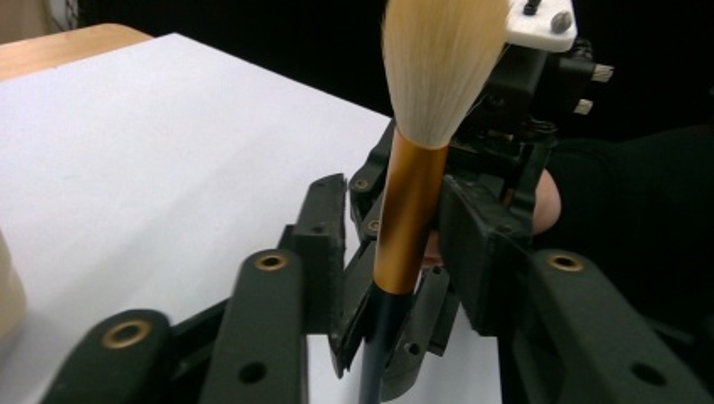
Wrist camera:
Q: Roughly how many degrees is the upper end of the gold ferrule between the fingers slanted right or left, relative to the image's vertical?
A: 12 deg right.
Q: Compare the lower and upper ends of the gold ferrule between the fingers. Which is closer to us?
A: Upper.
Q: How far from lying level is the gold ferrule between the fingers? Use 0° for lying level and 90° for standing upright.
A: 74 deg.
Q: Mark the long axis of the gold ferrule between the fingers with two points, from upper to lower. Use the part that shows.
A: (x=424, y=134) and (x=392, y=293)
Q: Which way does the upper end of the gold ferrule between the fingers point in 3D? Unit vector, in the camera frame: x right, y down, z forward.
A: (0.11, -0.89, -0.45)
